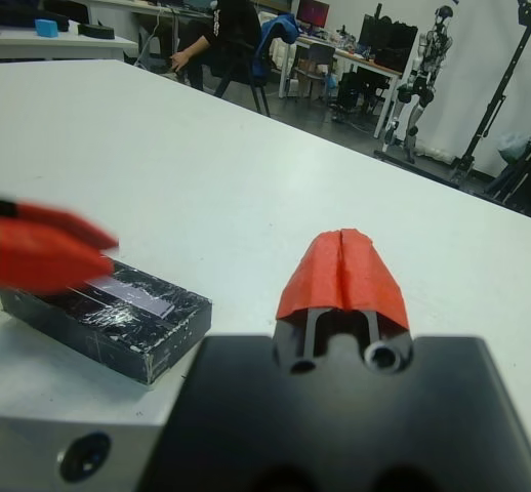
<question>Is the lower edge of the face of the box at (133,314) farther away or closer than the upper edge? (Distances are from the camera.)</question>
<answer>closer</answer>
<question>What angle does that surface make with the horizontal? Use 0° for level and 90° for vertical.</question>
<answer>1 degree</answer>
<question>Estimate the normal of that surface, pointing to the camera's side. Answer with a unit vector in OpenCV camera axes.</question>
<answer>(0.11, -0.78, -0.61)</answer>
